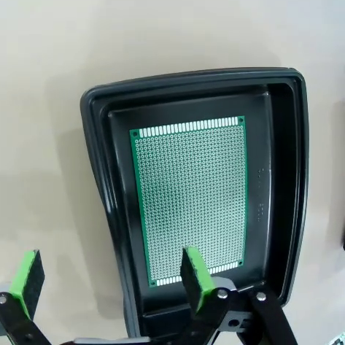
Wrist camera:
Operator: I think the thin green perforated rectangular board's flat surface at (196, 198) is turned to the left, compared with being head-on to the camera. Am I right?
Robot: no
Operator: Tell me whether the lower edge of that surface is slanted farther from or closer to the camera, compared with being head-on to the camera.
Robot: farther
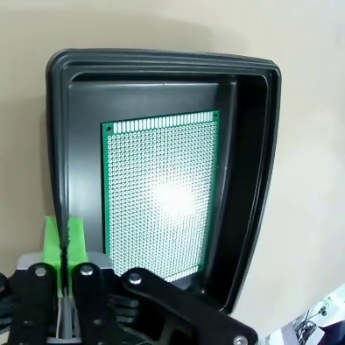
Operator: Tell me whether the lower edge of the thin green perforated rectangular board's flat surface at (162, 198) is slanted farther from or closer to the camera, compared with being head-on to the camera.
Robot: farther
